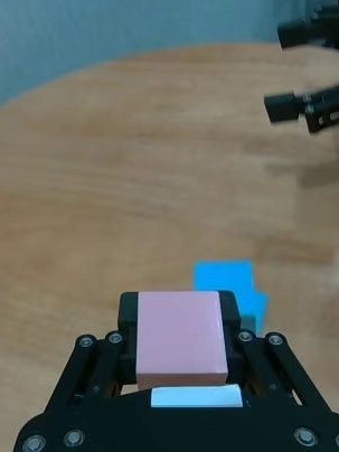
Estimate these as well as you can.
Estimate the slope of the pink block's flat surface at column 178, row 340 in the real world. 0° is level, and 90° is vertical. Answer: 18°.
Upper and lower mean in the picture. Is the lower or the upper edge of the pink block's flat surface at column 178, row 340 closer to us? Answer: The lower edge.
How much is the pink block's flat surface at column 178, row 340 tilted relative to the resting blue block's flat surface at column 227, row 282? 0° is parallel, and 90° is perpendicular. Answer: 18°.
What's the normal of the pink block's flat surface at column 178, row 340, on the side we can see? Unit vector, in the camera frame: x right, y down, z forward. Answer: [-0.02, -0.78, -0.62]
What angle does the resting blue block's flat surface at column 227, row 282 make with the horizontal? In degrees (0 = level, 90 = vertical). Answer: 1°.
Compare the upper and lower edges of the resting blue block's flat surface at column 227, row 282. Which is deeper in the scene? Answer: The upper edge.
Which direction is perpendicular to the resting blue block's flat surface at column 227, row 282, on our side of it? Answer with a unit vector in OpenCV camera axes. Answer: [-0.17, -0.57, -0.80]
